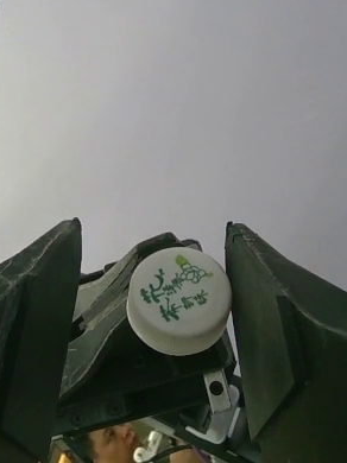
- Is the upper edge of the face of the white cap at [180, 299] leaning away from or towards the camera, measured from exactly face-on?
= away
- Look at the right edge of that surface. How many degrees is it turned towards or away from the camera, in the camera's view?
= away by 1°
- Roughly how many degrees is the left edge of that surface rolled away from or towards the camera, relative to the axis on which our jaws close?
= away by 1°
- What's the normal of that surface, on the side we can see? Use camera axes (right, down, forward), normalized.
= [0.01, -0.57, -0.82]
